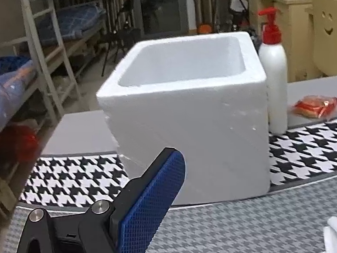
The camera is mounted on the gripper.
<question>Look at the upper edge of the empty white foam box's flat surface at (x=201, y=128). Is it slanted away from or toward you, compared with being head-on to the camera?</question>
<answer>toward</answer>
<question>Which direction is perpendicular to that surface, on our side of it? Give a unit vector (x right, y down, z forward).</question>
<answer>[-0.13, 0.57, -0.81]</answer>
